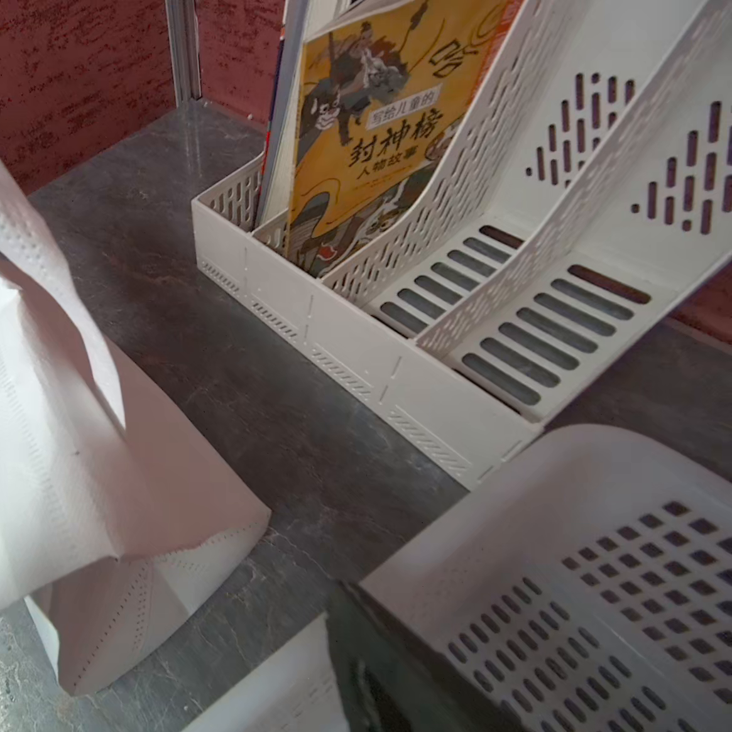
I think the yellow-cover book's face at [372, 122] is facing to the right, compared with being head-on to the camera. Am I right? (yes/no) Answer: Yes.
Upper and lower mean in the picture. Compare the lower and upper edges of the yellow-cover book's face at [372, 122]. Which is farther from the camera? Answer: The lower edge.
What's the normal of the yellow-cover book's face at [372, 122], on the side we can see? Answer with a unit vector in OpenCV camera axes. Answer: x=0.55, y=0.74, z=-0.39
